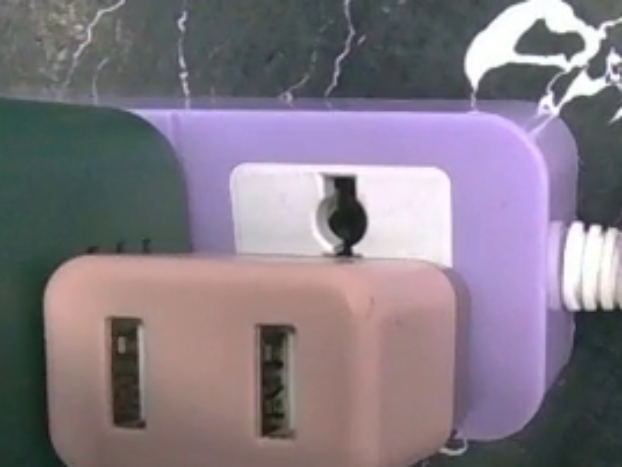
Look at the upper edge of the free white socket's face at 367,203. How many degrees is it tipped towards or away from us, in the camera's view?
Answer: Towards by 7°
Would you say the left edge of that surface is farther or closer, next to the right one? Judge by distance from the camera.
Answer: Farther
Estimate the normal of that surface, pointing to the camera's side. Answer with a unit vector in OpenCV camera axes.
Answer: x=-0.35, y=0.15, z=-0.92
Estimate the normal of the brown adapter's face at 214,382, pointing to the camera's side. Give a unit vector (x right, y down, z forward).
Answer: x=-0.36, y=0.01, z=-0.93
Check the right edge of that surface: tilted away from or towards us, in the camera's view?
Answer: Towards
